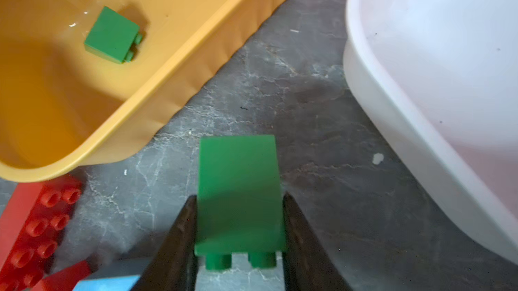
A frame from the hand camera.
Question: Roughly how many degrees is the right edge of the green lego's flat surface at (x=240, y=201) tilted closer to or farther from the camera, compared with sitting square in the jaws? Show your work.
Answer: Normal (right, down, forward): x=0.07, y=-0.31, z=-0.95
Line between the fingertips: x=0.99, y=-0.02, z=0.10
Result: 1 degree closer

